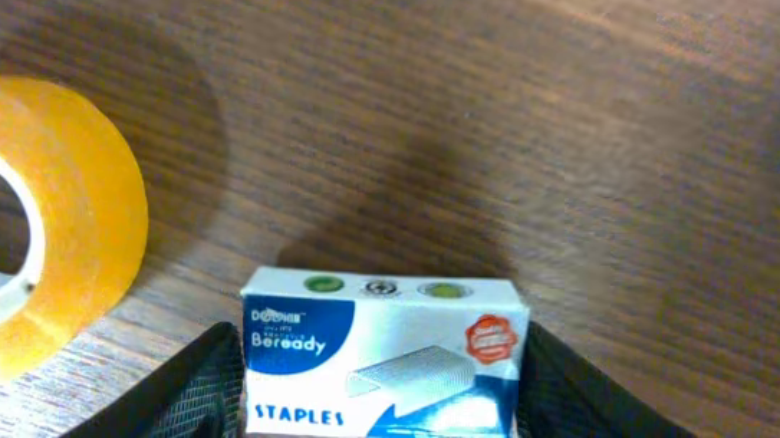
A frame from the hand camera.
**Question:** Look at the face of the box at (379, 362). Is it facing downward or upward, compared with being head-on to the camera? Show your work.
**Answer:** Normal (right, down, forward): x=-0.02, y=0.27, z=-0.96
Result: Down

